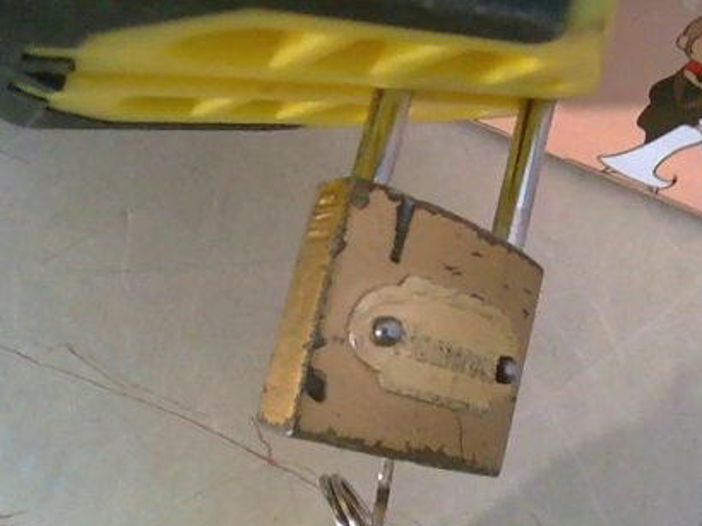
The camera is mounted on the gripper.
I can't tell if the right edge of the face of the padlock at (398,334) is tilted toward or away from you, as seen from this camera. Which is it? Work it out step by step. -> Normal (right, down, forward): (0.49, -0.07, -0.87)
Result: Away.
